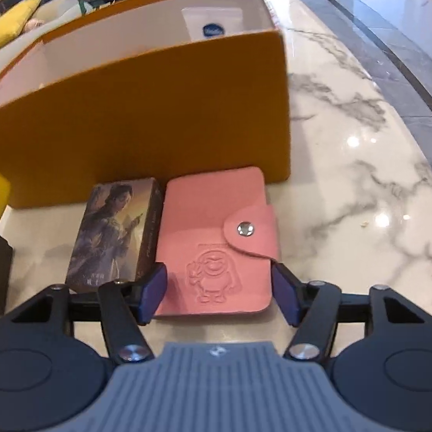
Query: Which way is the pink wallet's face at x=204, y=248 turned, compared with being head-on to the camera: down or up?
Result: up
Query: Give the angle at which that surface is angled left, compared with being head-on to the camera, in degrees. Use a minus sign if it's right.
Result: 17
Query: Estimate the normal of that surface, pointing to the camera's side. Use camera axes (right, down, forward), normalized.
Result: [-0.22, -0.52, -0.82]
